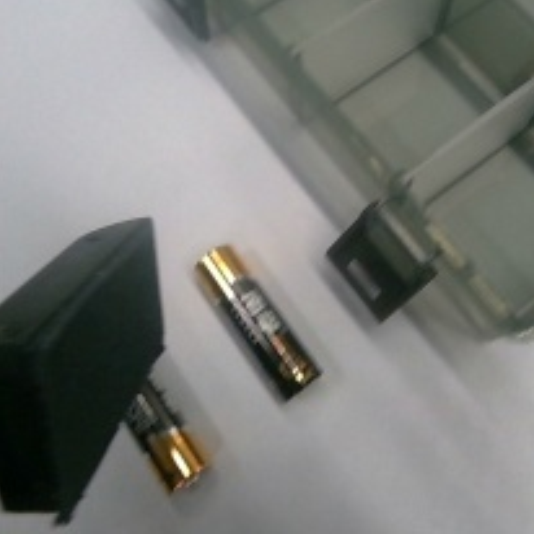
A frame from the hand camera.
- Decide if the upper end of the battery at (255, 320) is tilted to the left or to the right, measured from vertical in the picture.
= Left.
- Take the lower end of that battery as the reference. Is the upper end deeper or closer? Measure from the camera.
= Deeper.
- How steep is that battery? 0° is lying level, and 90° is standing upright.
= 2°.
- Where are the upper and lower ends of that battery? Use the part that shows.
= (205, 253) and (305, 388)
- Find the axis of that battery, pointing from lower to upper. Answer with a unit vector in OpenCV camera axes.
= [-0.59, -0.76, 0.28]
